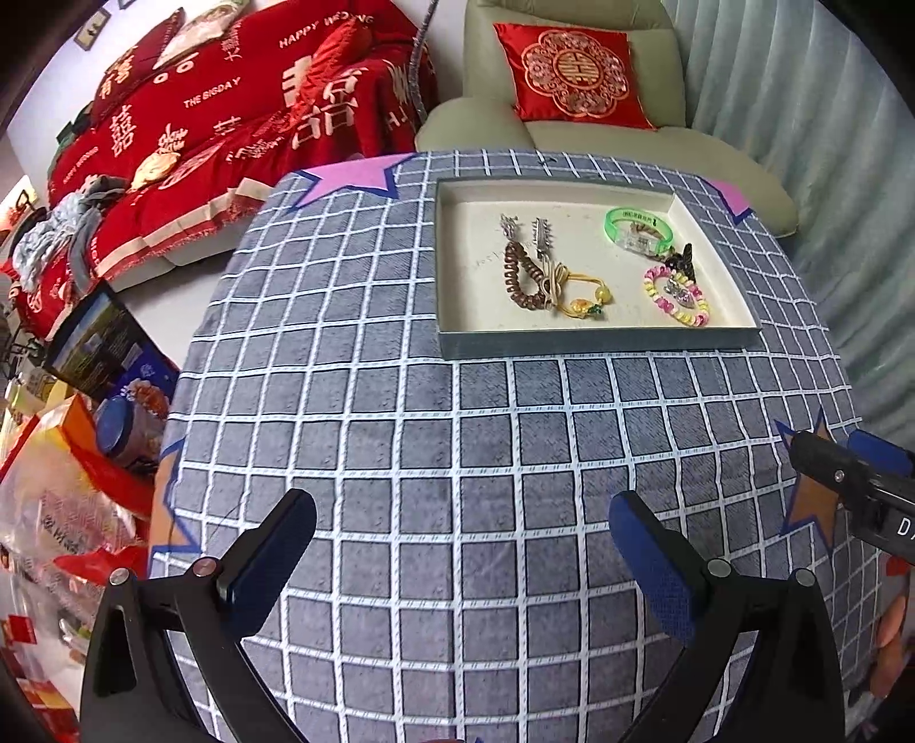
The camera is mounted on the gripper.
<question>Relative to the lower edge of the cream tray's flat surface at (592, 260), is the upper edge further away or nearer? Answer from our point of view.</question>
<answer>Further away</answer>
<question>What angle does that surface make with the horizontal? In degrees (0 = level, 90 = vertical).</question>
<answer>0°</answer>
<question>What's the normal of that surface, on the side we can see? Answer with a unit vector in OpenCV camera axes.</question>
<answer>(-0.05, -0.49, -0.87)</answer>
